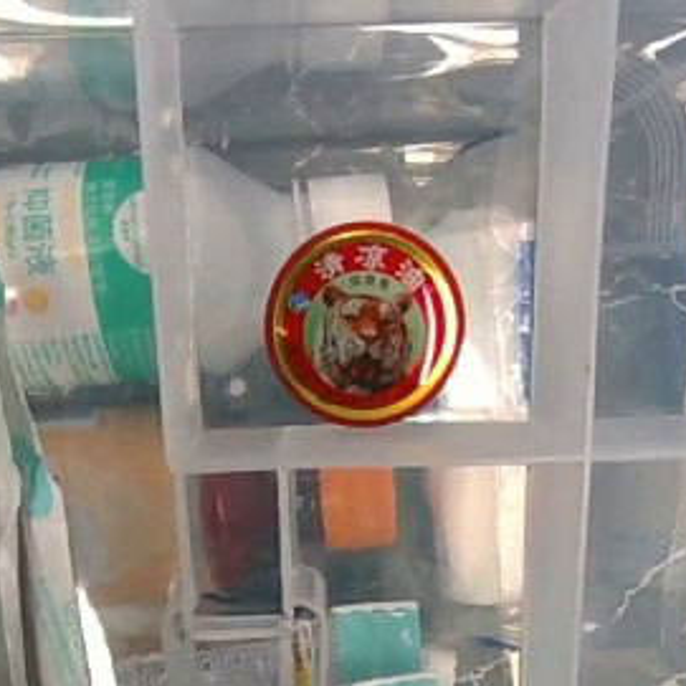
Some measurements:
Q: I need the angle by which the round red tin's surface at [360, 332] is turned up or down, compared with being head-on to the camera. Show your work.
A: Normal (right, down, forward): x=0.03, y=0.07, z=-1.00
Result: 4 degrees down
